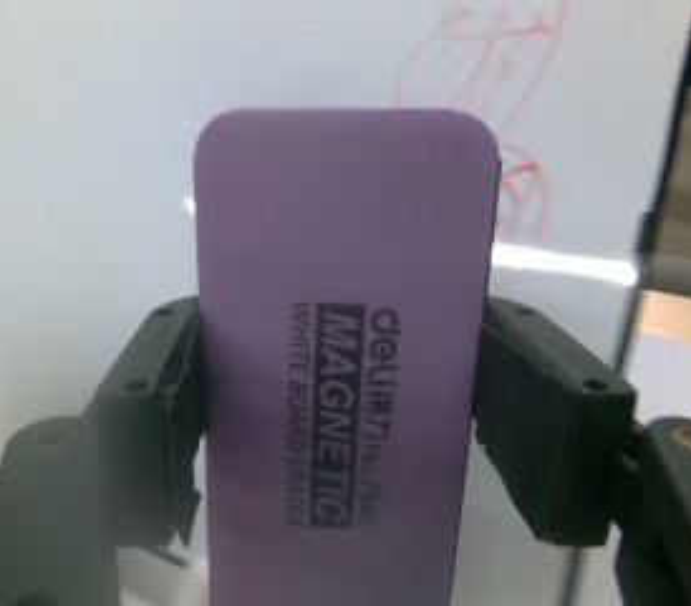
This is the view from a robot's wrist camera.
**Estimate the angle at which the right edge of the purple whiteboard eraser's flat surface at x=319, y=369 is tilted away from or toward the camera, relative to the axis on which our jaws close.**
Toward by 5°.

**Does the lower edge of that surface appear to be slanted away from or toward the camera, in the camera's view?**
Away.

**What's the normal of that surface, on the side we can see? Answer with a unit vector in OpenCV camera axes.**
(0.03, 0.15, -0.99)

